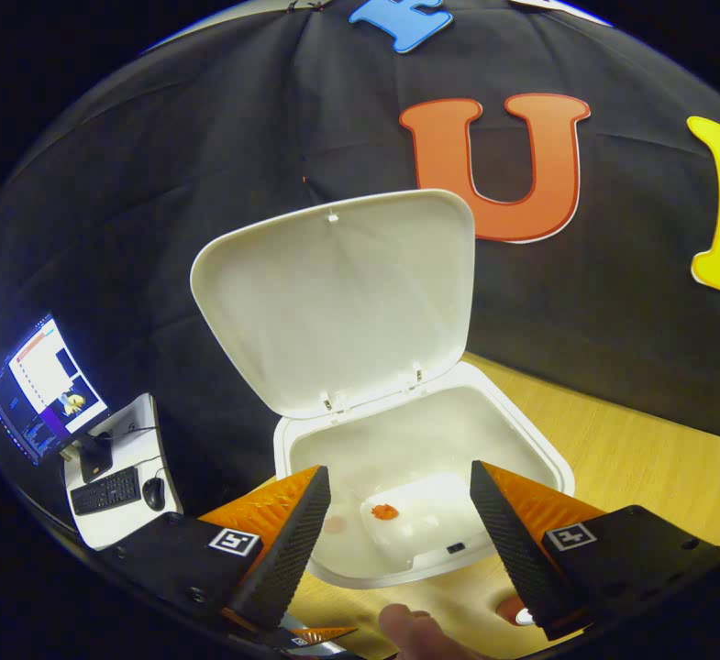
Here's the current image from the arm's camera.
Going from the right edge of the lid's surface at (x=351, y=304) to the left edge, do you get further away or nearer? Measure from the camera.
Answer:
nearer
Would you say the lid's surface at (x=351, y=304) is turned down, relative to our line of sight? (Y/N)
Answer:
Y
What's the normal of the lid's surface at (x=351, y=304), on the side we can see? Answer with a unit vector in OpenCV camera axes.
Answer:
x=0.27, y=0.52, z=-0.81
